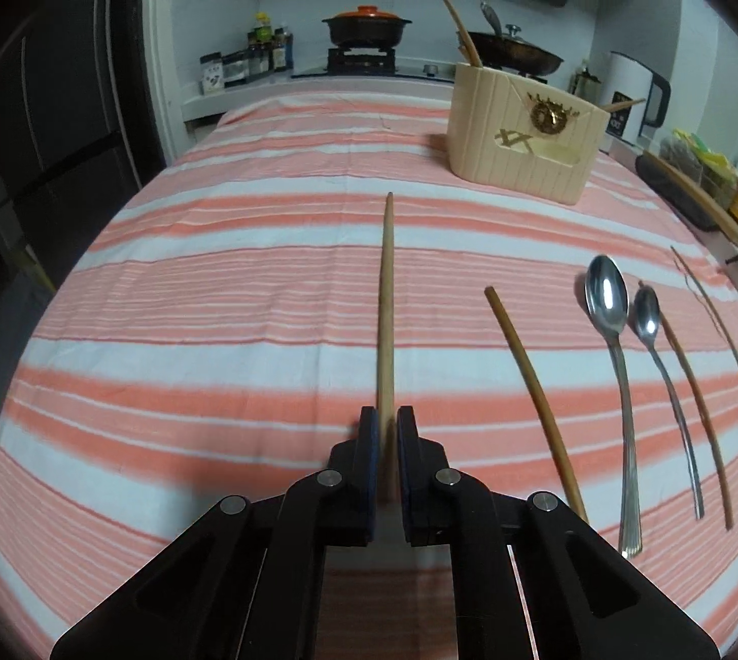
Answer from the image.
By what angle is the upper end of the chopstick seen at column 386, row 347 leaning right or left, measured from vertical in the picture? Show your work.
Ends: upper column 387, row 192; lower column 385, row 501
Result: 0°
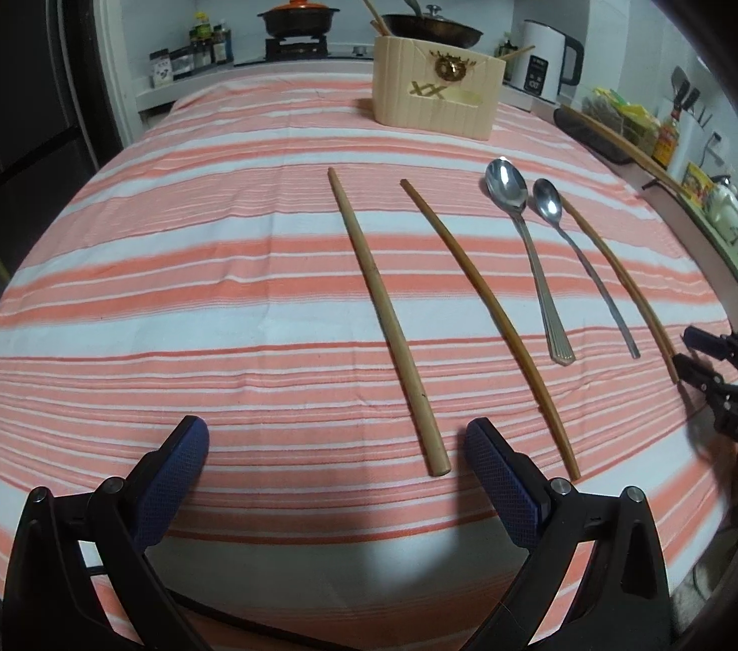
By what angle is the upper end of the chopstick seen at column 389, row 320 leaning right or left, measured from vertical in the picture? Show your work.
Ends: upper column 328, row 168; lower column 440, row 475
Result: 20° left
